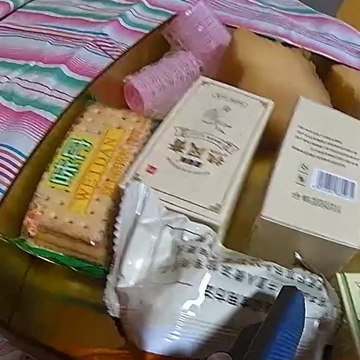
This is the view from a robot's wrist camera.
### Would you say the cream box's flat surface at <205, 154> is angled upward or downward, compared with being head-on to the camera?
Upward.

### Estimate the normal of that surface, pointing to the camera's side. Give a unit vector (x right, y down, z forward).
[0.03, -0.64, -0.77]

